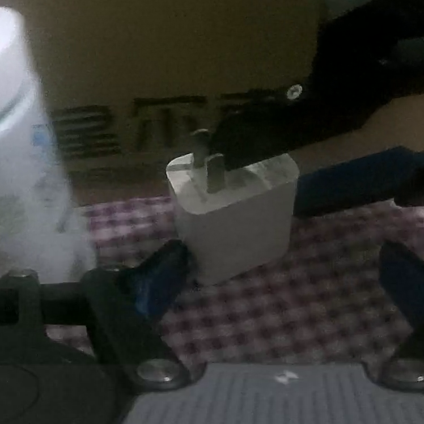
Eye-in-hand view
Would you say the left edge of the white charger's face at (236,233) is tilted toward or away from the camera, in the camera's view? Toward
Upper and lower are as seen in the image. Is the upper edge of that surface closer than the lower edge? Yes
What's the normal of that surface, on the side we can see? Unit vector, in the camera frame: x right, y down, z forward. [0.38, 0.69, -0.61]
